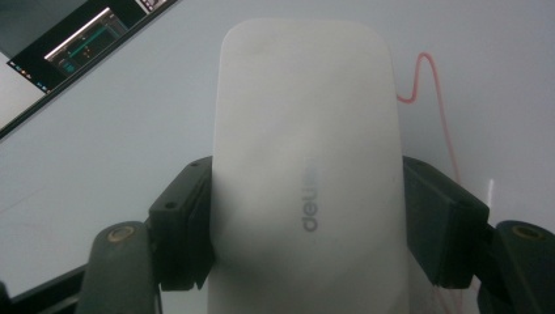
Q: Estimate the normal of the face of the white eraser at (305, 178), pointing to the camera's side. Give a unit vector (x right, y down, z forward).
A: [0.03, -0.17, -0.99]
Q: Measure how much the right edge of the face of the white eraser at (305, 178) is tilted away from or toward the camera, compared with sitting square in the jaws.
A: away by 1°
